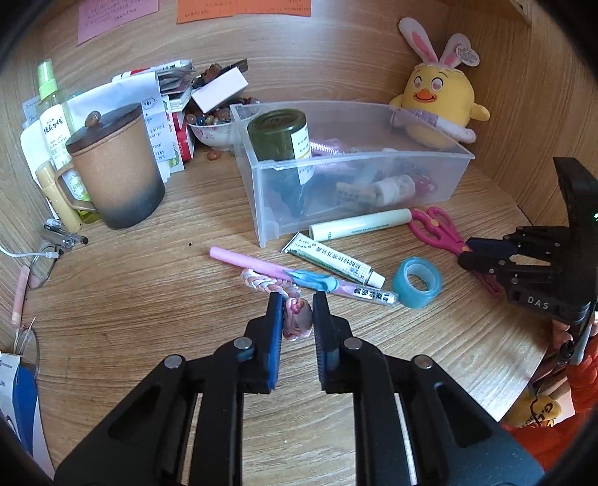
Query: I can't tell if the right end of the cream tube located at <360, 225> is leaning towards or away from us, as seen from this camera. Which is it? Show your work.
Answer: Ends: right <411, 214>; left <309, 235>
Axis, left to right (right, down, forward): x=0.95, y=-0.21, z=0.22
Result: Away from us.
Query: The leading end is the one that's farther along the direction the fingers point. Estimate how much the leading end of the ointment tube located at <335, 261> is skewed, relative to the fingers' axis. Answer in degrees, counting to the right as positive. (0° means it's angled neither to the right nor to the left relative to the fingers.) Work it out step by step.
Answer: Ends: left <287, 239>; right <383, 283>
Axis, right to left (right, down, forward): x=-0.84, y=-0.38, z=0.39
Fingers: x=-0.01, y=-0.27, z=0.96
Result: -60
